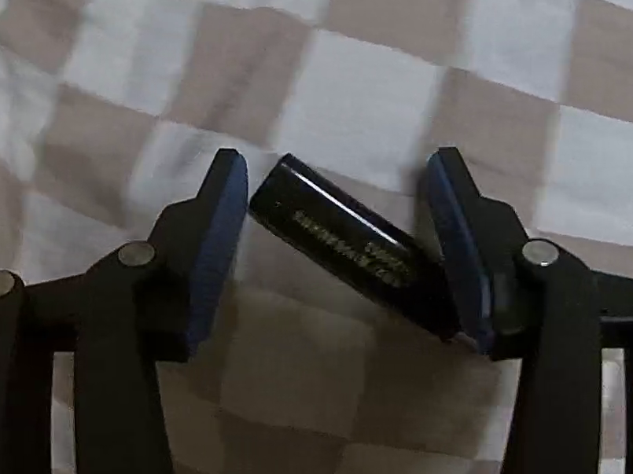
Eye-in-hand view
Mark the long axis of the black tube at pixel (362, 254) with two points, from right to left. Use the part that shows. (465, 323) and (263, 179)
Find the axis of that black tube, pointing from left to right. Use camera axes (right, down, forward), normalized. x=0.79, y=0.61, z=-0.03
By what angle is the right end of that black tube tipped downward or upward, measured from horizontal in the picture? Down by 35°
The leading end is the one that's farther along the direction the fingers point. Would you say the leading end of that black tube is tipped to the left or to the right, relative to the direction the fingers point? Left
